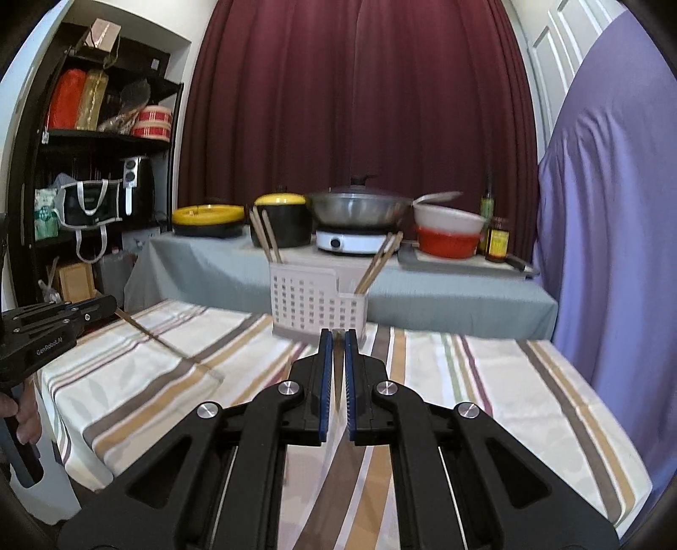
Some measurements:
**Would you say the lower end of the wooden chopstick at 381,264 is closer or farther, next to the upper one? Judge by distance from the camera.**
farther

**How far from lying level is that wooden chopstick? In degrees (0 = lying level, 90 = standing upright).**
51 degrees

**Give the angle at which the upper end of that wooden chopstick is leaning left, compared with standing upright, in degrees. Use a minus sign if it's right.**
-27

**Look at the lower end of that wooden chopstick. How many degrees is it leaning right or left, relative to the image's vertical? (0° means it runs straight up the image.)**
left by 34 degrees

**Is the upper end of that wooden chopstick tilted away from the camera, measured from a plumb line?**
nope

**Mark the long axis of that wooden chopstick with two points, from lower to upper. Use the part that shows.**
359,295 and 402,232

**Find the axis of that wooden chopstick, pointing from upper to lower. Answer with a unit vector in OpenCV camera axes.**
[-0.33, 0.61, 0.72]

